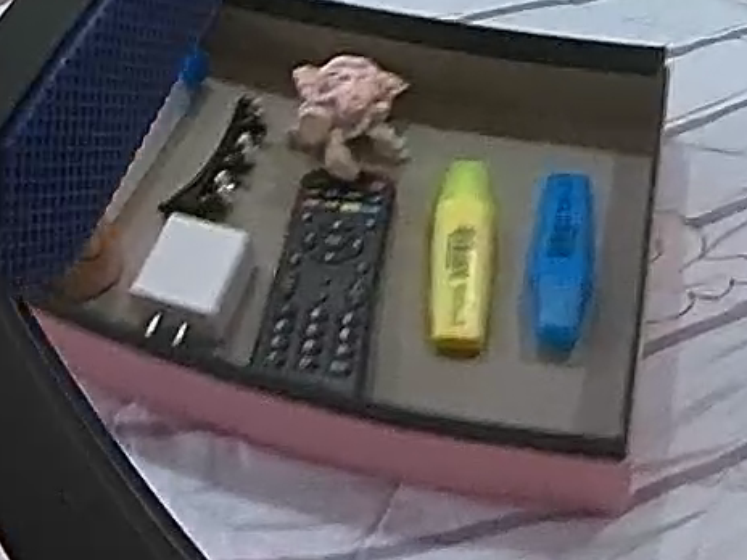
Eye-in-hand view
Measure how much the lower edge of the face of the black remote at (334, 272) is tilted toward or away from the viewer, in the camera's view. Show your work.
Normal (right, down, forward): (-0.04, -0.65, -0.76)
Result: 41 deg toward the viewer
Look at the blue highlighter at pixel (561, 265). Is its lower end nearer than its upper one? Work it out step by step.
Ends: lower (555, 358); upper (567, 172)
Axis, upper to lower (right, down, forward): (-0.21, 0.74, -0.64)
Result: Yep
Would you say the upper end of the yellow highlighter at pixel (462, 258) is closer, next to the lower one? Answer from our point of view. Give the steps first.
Ends: upper (469, 160); lower (457, 356)
Axis, lower to upper (right, down, forward): (0.14, -0.82, 0.55)
Result: Nope
